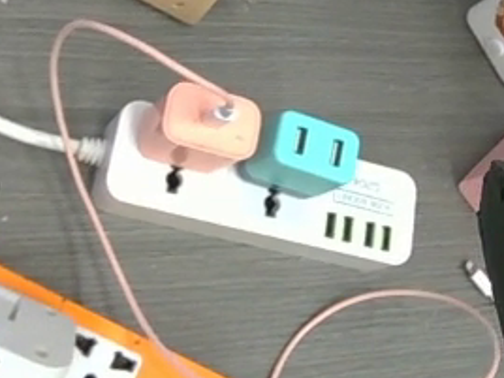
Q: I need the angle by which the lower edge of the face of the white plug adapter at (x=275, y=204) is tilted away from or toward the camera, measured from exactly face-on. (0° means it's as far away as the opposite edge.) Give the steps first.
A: Normal (right, down, forward): [0.35, -0.14, -0.93]
Result: Toward the camera by 8°.
